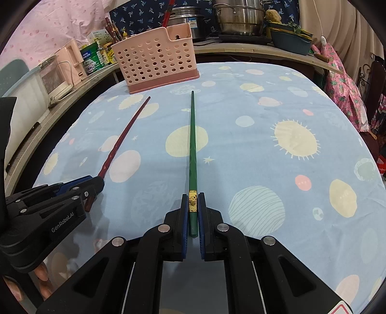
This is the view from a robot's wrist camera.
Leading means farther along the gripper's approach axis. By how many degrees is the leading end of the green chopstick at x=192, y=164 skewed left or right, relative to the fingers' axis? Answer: Left by 1 degree.
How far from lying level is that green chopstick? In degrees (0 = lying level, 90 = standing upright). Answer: 2 degrees.
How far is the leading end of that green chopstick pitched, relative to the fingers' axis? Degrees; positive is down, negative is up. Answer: -34
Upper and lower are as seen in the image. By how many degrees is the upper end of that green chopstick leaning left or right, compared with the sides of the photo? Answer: 0 degrees.
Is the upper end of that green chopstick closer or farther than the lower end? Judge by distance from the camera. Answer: Farther.
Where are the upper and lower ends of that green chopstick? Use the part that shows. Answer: x=192, y=91 and x=193, y=237
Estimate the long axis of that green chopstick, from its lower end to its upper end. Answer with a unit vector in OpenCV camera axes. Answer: (0.00, -0.73, 0.68)
